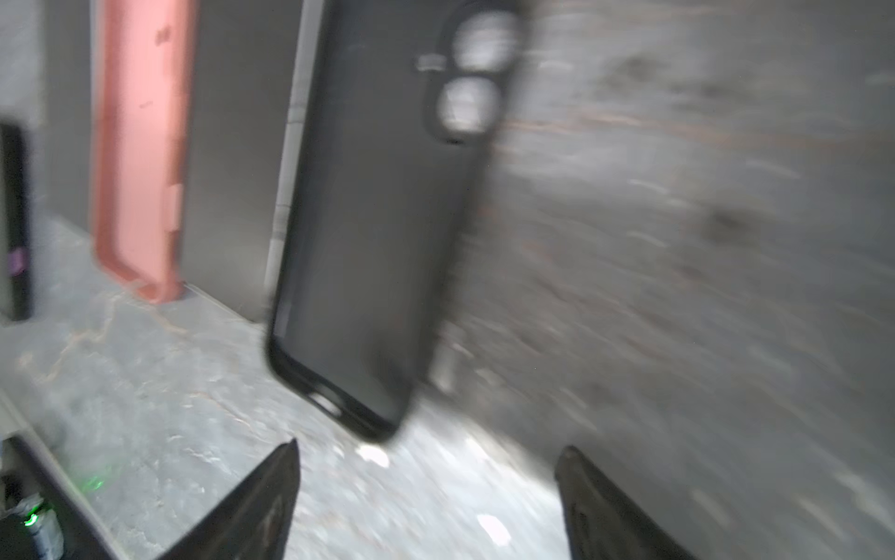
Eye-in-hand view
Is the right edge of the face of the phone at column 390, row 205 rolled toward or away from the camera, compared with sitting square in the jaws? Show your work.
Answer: Normal (right, down, forward): x=-0.34, y=0.10, z=-0.94
Line between the fingertips: x=1.00, y=0.00, z=0.07
Result: toward
